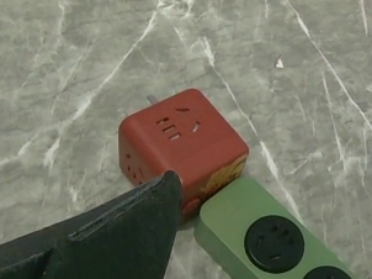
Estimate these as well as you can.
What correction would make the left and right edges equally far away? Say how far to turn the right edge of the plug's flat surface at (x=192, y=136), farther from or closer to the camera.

turn it closer to the camera by 8 degrees

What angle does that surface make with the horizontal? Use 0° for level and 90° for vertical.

0 degrees

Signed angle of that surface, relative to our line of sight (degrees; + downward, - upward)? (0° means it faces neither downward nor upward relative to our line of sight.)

-33

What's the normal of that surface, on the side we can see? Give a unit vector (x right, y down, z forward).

[0.10, -0.54, -0.84]

